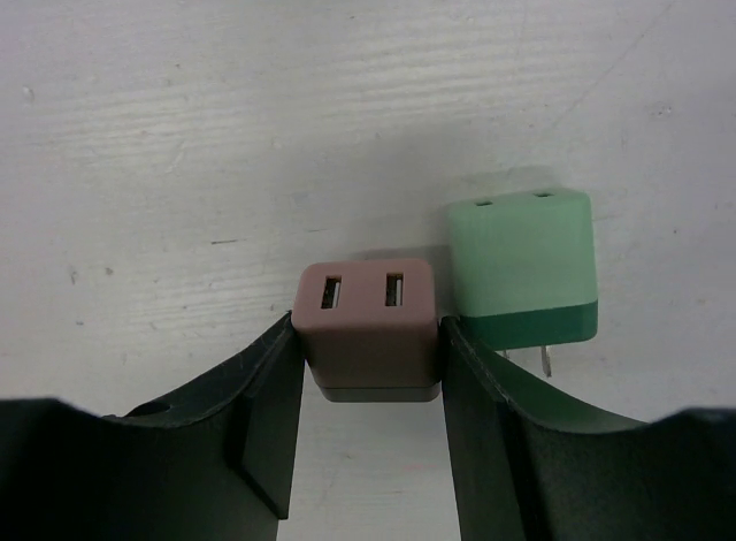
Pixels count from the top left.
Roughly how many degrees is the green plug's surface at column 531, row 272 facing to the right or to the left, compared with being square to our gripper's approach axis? left by 8°
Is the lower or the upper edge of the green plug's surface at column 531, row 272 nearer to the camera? upper
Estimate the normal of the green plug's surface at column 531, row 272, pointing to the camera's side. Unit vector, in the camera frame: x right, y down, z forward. x=-0.13, y=0.20, z=-0.97
